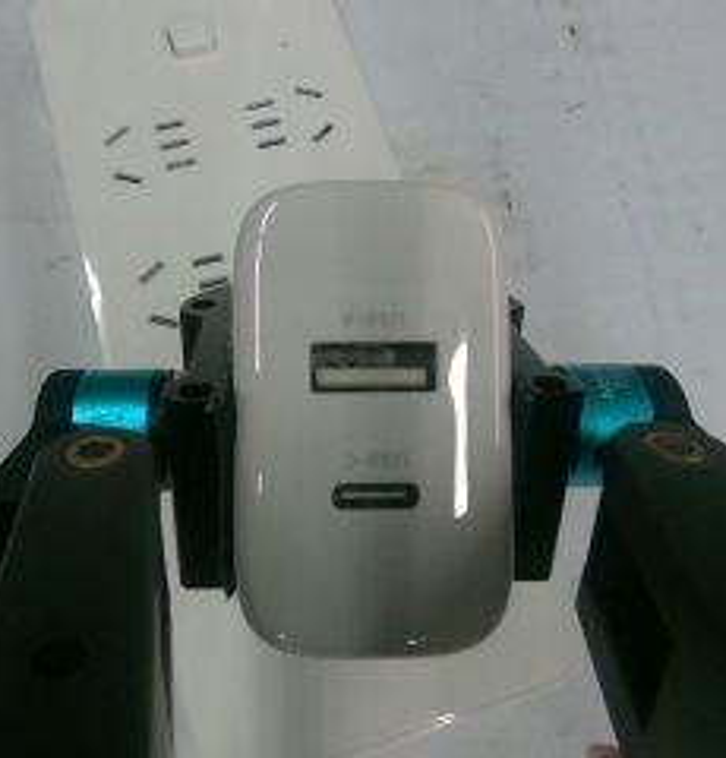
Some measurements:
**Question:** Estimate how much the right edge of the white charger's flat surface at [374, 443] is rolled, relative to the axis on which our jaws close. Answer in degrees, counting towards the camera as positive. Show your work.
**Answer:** Normal (right, down, forward): [0.06, -0.08, -0.99]
Line between the fingertips: [0.99, 0.01, 0.11]
Result: 3

